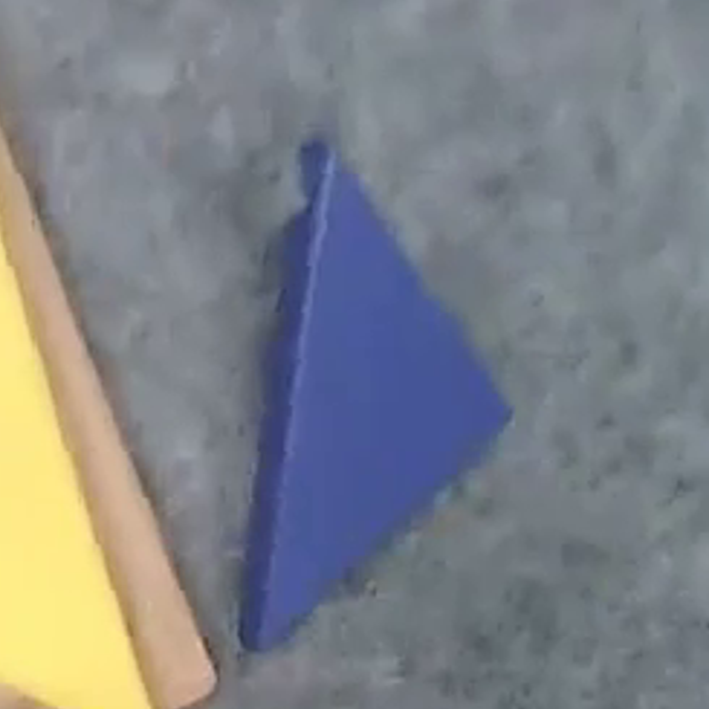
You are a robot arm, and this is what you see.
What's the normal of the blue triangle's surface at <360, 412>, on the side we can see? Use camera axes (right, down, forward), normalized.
x=0.44, y=0.08, z=-0.89

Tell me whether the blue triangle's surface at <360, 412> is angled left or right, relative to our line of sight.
Right.

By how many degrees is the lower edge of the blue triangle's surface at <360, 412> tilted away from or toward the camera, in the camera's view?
7 degrees away.

